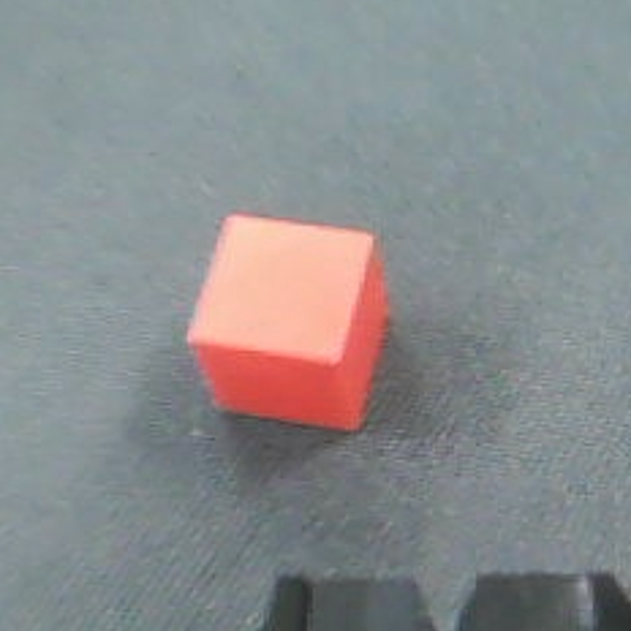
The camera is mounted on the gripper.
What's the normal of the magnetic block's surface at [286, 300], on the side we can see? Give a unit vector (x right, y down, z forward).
(-0.13, -0.41, -0.90)
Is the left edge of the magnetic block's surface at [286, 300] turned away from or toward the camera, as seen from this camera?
away from the camera
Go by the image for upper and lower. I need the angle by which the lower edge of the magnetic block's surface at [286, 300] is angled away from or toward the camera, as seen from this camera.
toward the camera by 25°
